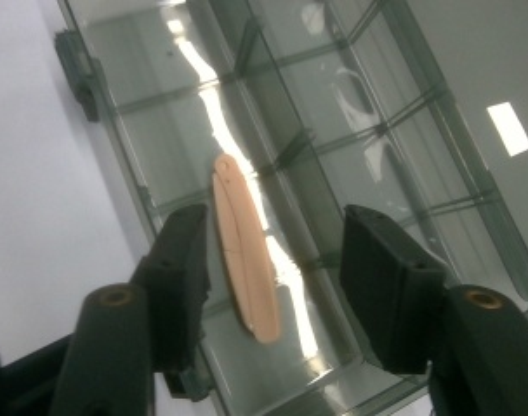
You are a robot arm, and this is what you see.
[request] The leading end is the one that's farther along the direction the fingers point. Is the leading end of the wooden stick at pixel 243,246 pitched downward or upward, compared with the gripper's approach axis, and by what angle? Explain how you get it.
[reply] Ends: upper 221,153; lower 267,343
Axis, lower to upper (right, down, forward): x=-0.24, y=-0.96, z=0.12
Fingers: x=-0.06, y=-0.31, z=0.95
Result: upward by 64 degrees
